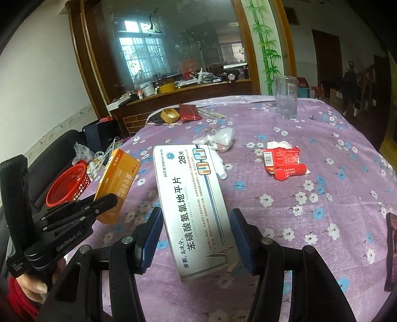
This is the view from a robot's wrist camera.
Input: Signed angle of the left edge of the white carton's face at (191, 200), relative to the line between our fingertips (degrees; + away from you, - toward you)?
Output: -17
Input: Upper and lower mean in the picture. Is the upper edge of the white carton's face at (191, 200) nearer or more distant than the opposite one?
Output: more distant
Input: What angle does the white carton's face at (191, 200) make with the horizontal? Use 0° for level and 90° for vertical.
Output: 38 degrees
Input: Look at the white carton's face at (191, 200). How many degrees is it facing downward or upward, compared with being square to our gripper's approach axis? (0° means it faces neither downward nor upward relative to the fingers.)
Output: 43 degrees upward
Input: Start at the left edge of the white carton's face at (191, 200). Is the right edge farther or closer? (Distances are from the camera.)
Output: farther
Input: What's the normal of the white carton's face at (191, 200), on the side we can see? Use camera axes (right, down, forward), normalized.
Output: x=0.32, y=-0.50, z=-0.81
